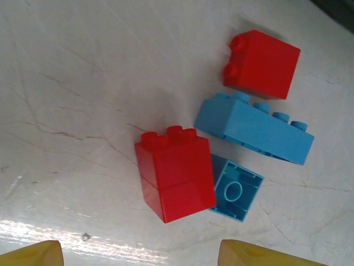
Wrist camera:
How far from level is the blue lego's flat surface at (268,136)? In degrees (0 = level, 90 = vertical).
1°
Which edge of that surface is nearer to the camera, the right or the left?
left
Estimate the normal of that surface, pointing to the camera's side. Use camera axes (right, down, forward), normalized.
(0.43, 0.15, -0.89)
